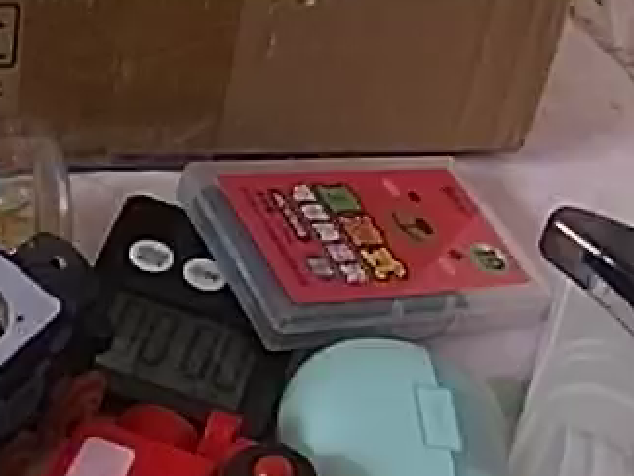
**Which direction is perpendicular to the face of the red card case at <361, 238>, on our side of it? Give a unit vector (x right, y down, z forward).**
x=0.37, y=-0.73, z=-0.58

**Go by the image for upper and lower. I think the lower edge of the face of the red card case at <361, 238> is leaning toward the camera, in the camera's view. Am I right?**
Yes.

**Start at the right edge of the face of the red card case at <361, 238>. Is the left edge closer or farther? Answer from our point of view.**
Closer.

